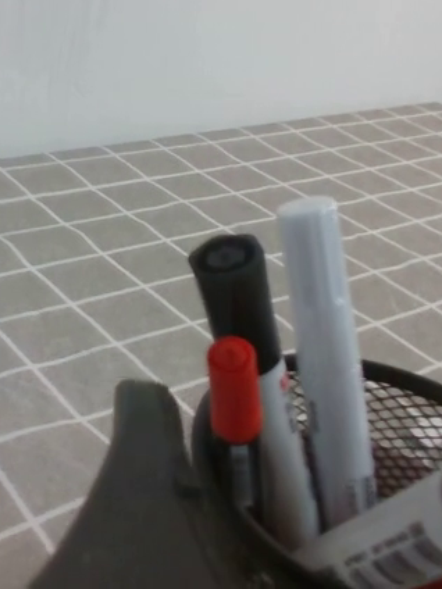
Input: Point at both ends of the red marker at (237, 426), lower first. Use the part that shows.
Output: (245, 520) and (230, 336)
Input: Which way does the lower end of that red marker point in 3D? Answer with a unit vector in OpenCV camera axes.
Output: x=0.05, y=0.69, z=0.72
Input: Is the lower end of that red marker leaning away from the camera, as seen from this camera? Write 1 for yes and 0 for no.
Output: 1
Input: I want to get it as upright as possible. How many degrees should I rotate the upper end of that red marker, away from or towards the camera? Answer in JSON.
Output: {"turn": "away", "degrees": 20}
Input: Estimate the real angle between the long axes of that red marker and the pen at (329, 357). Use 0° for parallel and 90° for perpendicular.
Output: 27°
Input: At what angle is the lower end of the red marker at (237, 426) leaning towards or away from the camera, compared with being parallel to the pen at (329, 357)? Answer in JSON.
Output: {"direction": "away", "degrees": 27}
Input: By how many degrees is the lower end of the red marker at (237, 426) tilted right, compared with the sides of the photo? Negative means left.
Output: 5
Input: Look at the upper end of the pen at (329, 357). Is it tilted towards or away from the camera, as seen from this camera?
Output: Towards
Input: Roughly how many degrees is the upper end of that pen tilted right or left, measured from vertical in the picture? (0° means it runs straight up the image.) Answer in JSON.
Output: {"direction": "left", "degrees": 9}
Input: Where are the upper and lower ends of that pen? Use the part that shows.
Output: (305, 198) and (355, 526)
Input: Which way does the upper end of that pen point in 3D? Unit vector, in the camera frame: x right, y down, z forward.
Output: x=-0.16, y=-0.93, z=-0.33
